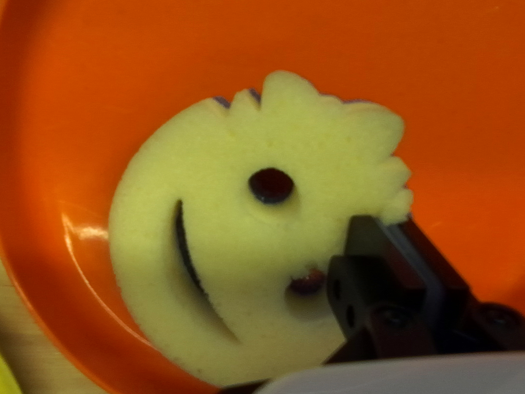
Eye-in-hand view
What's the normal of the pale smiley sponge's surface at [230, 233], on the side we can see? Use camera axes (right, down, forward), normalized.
[-0.11, 0.22, -0.97]
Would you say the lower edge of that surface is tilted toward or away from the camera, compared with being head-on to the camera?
Away.
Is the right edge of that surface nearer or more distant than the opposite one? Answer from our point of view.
Nearer.
